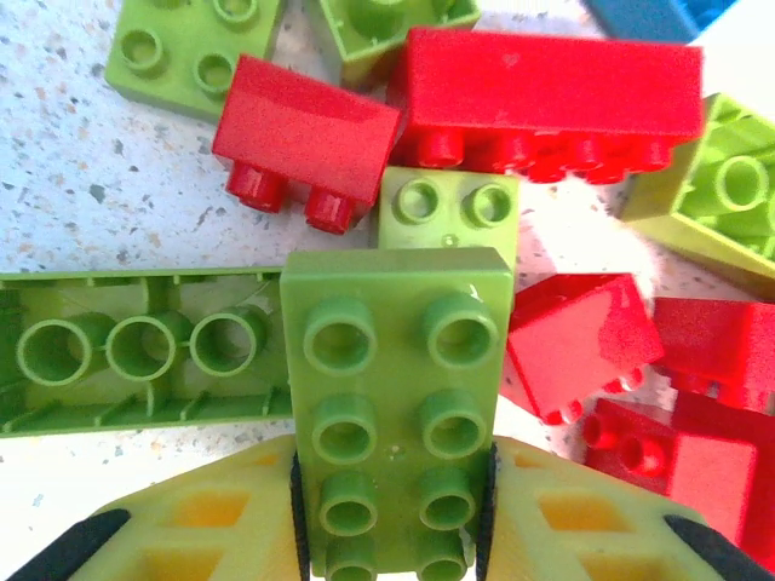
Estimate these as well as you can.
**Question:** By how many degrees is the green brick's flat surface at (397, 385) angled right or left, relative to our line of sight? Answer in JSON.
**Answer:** {"direction": "right", "degrees": 7}

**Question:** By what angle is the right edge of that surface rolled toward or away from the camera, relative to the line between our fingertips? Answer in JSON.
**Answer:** {"direction": "away", "degrees": 6}

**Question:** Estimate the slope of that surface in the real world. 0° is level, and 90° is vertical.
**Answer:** 21 degrees

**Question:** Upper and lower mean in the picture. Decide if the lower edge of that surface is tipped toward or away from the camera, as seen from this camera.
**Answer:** Away

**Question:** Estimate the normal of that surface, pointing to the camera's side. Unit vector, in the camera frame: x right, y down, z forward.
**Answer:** [0.08, 0.38, -0.92]

